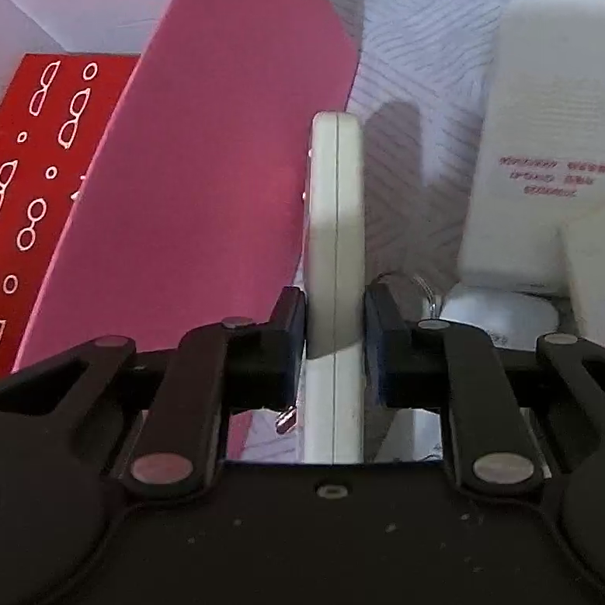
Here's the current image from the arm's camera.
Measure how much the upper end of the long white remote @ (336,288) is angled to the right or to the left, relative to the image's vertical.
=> 0°
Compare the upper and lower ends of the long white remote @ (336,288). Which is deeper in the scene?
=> The upper end
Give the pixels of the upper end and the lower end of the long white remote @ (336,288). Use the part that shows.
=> (337,112) and (334,463)
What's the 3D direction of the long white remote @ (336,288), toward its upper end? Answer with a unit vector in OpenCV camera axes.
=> x=0.03, y=-0.96, z=0.28
